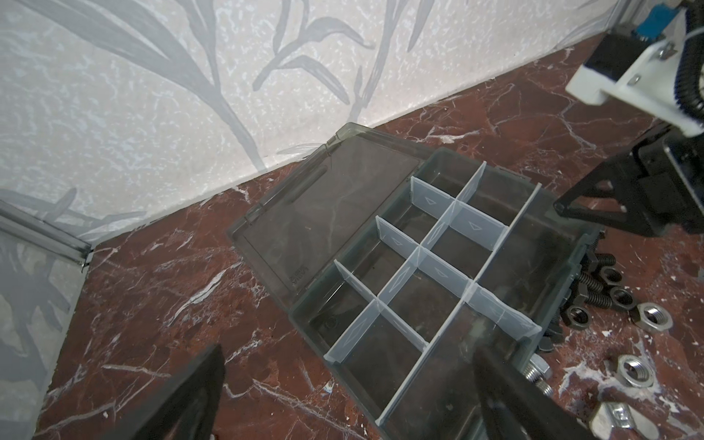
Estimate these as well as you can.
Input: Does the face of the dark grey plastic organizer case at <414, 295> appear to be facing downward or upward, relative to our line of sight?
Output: Up.
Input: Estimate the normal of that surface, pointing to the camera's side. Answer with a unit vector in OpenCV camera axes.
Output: x=-0.19, y=-0.56, z=-0.81
